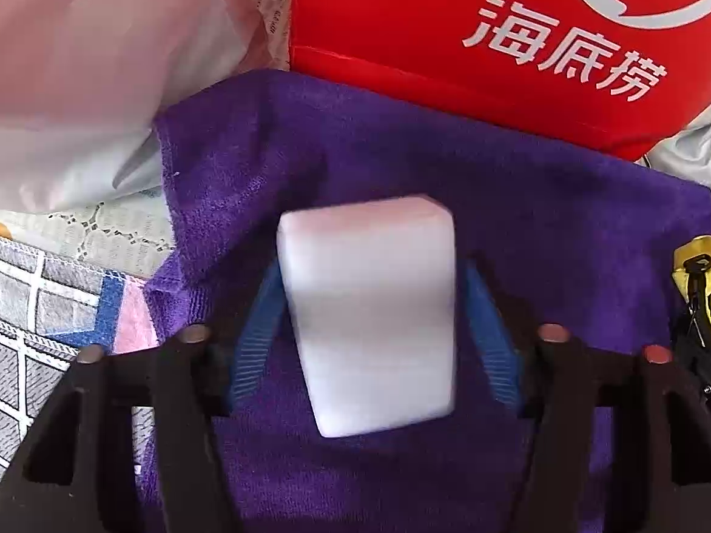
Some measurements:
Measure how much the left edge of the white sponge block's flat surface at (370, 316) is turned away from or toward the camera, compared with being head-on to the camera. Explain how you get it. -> Normal (right, down, forward): (0.11, 0.28, -0.95)
Result: Toward the camera by 9°
